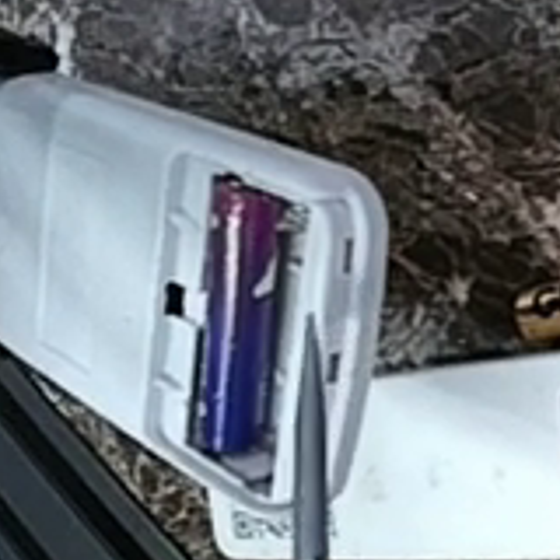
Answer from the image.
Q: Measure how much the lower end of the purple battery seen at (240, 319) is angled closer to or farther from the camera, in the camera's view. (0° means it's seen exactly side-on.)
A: 16° farther.
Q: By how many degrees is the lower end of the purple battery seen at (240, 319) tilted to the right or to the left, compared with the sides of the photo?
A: 5° left.
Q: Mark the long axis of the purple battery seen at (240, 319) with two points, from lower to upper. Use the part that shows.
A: (229, 457) and (252, 181)
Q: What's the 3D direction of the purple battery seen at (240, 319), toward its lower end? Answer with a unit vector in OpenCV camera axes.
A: [-0.09, 0.97, 0.24]
